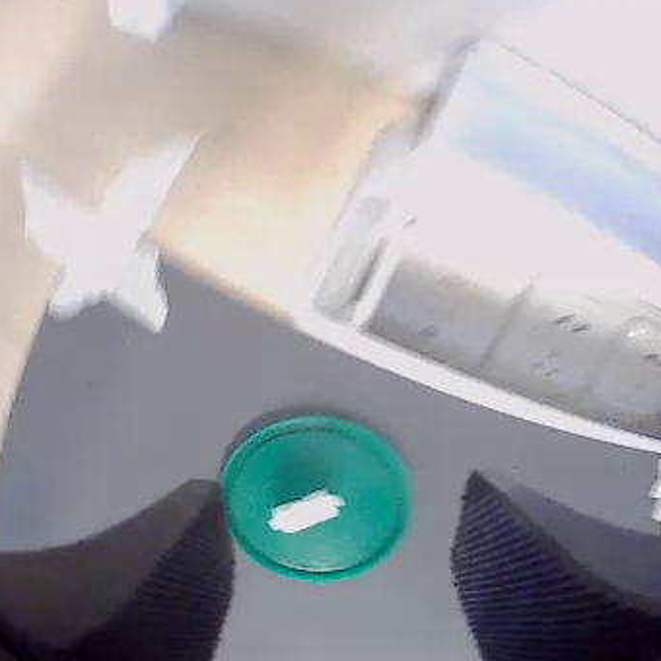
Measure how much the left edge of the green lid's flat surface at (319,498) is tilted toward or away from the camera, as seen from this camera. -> toward the camera by 2 deg
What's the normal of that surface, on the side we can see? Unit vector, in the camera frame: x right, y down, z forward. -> [0.06, -0.17, -0.98]
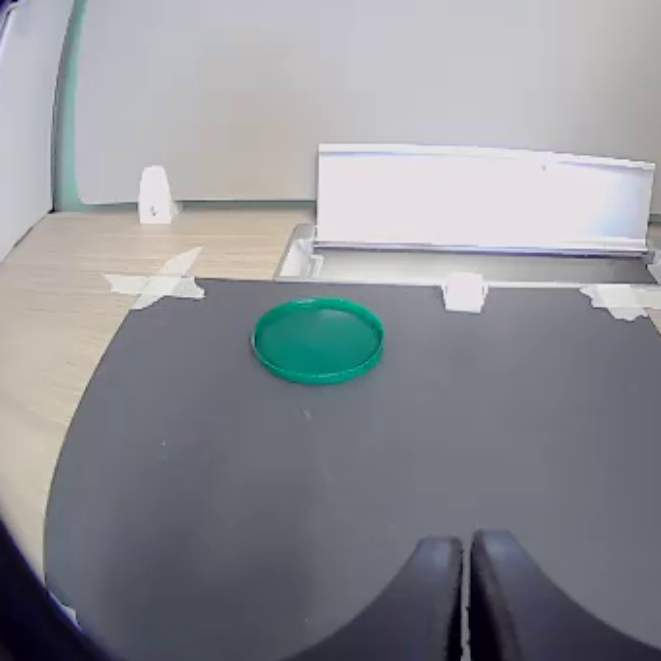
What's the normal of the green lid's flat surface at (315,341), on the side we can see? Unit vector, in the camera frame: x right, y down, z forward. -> [-0.05, -0.82, -0.57]
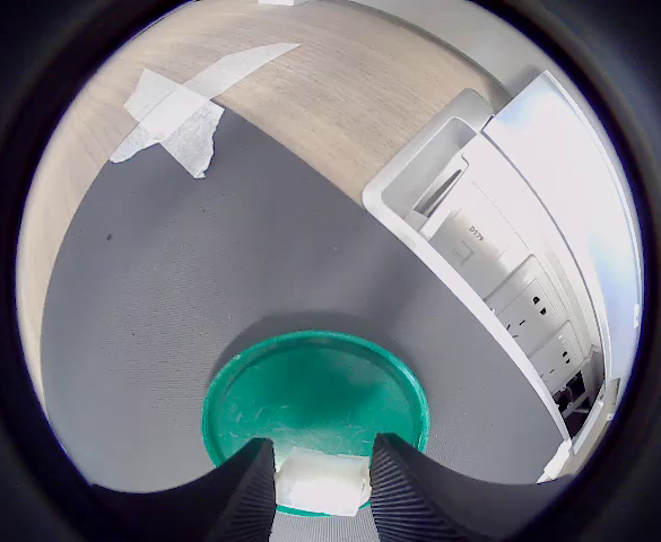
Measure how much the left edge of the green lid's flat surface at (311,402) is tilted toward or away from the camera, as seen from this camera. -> toward the camera by 3 deg
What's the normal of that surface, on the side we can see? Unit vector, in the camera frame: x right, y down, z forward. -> [0.11, -0.09, -0.99]
